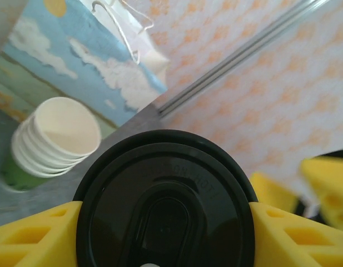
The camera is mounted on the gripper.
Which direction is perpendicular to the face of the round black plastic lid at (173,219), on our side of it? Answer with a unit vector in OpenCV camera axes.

x=0.04, y=-0.32, z=-0.95

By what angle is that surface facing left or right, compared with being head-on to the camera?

3° right

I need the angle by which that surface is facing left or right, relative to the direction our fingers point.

2° right

